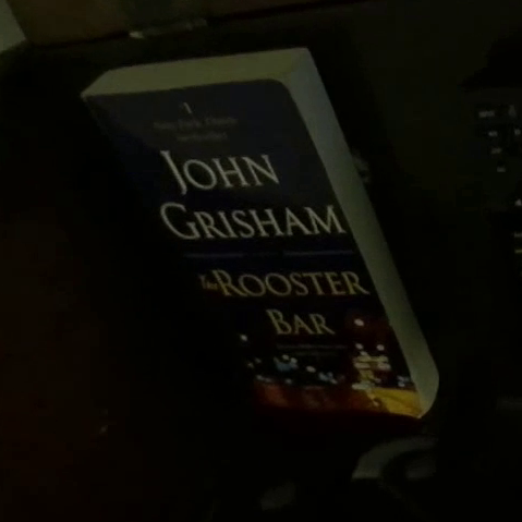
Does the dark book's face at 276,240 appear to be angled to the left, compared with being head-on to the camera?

Yep.

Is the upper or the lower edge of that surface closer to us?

Upper.

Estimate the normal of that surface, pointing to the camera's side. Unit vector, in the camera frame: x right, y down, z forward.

(-0.47, 0.59, -0.66)

